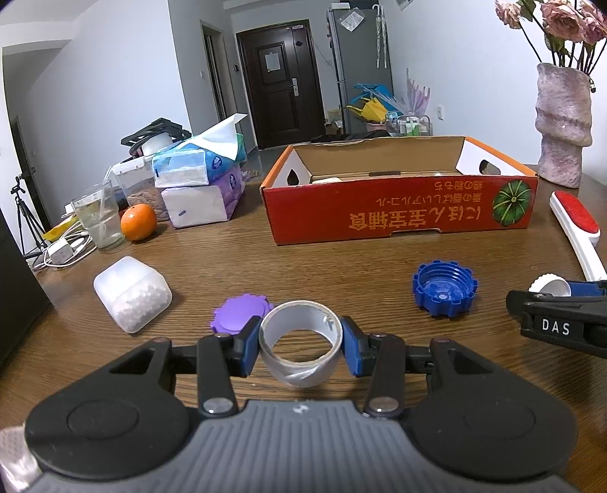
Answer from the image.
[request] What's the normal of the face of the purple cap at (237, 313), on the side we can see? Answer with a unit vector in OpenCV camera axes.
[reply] (-0.18, -0.84, -0.51)
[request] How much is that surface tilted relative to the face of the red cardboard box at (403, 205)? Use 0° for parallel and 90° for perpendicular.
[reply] 87°
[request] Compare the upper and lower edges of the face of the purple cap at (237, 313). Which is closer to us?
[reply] lower
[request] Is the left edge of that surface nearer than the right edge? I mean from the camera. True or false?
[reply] false
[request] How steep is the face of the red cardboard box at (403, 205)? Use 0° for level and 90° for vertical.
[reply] 87°
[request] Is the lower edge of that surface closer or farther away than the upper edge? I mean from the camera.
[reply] farther away
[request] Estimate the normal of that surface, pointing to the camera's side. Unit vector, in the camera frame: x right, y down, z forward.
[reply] (-0.08, 0.57, -0.82)
